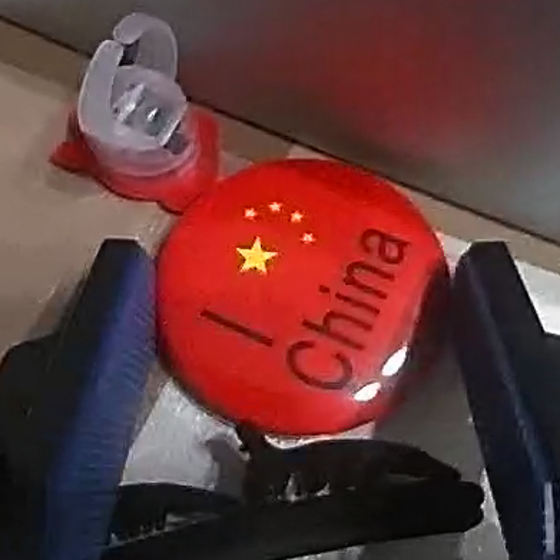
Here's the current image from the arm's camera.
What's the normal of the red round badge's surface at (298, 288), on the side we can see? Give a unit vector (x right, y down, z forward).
x=0.01, y=-0.38, z=-0.92
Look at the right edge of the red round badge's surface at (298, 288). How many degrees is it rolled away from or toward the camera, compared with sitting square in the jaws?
2 degrees away from the camera
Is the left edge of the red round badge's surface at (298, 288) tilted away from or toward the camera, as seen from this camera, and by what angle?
2 degrees toward the camera
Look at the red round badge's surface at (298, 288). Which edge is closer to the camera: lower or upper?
the lower edge
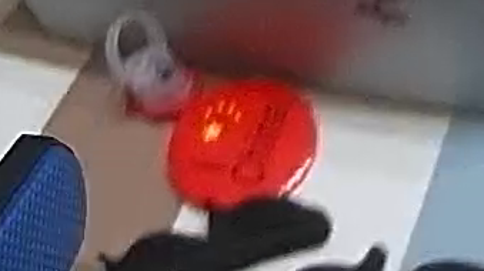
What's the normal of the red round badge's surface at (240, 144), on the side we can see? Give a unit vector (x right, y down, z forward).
x=-0.30, y=-0.55, z=-0.78
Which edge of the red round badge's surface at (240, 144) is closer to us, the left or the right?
the right edge
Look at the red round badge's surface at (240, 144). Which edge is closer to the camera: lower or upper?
the lower edge
